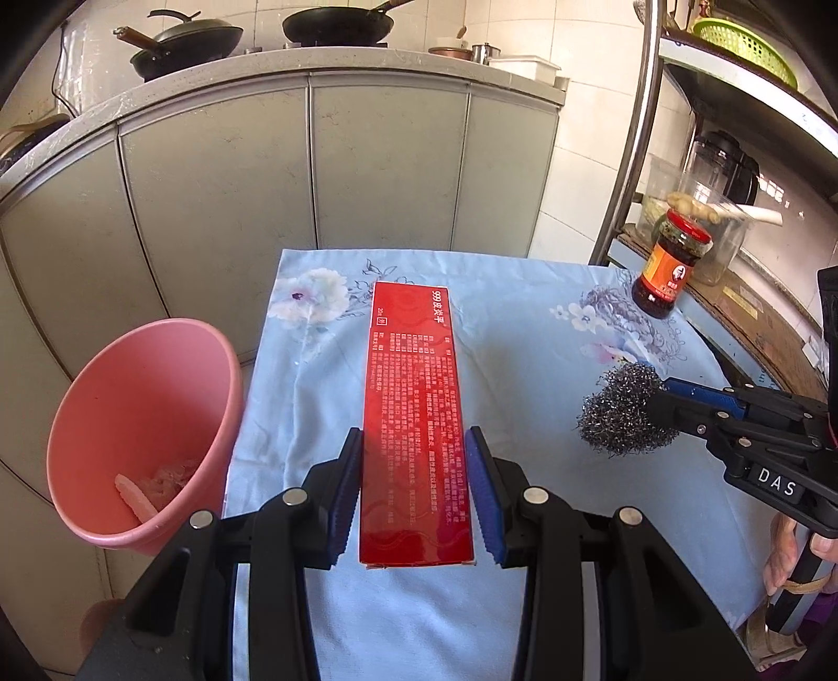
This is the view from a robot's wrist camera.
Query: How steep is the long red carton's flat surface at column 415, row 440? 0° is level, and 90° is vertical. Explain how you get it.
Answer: Normal (right, down, forward): (0.15, -0.62, -0.77)
Up: (0.10, -0.72, -0.69)
Result: 8 degrees
